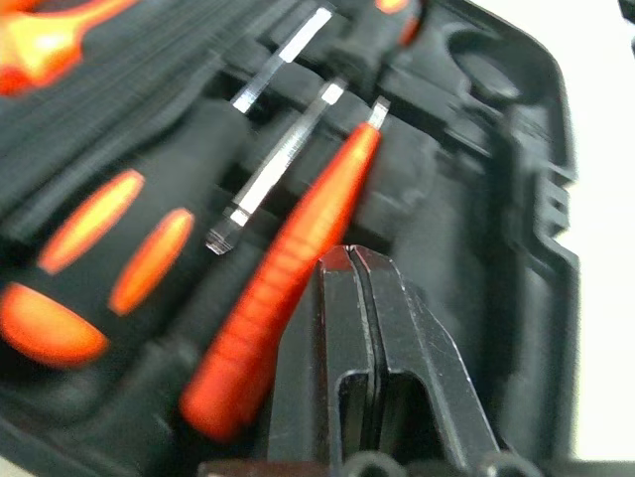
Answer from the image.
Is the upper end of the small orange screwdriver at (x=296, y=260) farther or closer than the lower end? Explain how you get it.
Ends: upper (x=390, y=102); lower (x=196, y=428)
Axis, lower to upper (right, down, forward): x=0.43, y=-0.73, z=0.53
Result: Farther

